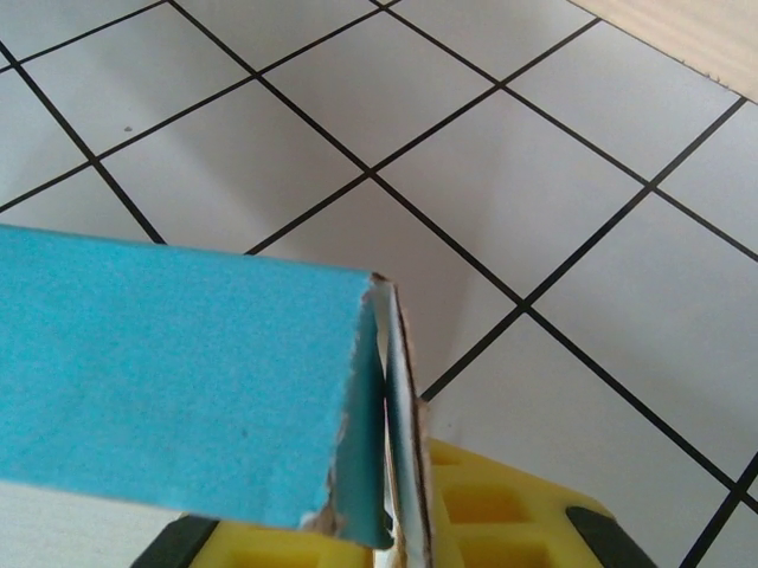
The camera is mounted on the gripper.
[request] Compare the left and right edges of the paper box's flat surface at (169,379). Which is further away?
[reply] left
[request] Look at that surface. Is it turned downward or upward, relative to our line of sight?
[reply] up
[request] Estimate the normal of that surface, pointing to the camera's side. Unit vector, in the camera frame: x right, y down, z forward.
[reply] x=-0.07, y=-0.52, z=-0.85
